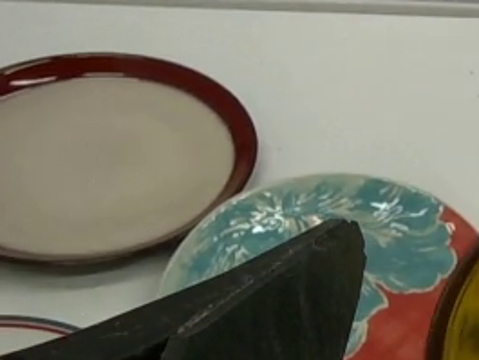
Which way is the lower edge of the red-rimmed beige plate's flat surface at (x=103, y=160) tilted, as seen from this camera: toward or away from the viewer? toward
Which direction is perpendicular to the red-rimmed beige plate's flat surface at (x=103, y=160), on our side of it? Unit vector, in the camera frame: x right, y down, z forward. (-0.03, -0.66, -0.75)
